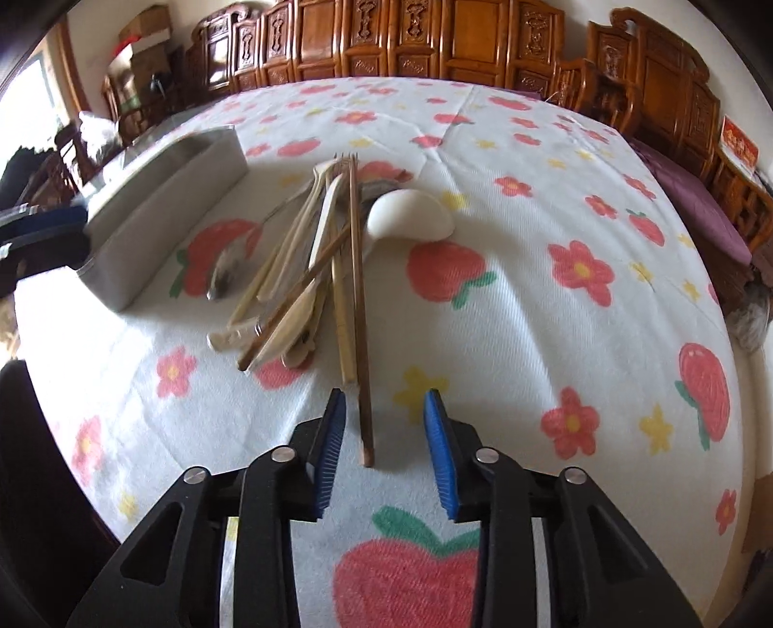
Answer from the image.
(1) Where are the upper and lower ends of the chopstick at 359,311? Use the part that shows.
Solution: 353,155 and 370,467
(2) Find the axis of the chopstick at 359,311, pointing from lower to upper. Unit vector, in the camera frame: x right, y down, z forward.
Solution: [-0.09, -0.88, 0.46]
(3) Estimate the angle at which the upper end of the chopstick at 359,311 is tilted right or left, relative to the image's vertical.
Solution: 3° left
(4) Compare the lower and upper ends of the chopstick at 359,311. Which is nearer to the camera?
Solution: the lower end
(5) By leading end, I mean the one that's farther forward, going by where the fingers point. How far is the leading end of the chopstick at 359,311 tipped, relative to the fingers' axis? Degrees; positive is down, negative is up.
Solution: -50
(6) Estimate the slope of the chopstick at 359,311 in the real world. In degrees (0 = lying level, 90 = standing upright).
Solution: 7°
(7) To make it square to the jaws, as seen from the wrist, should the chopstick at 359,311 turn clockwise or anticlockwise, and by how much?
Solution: turn it 6° clockwise
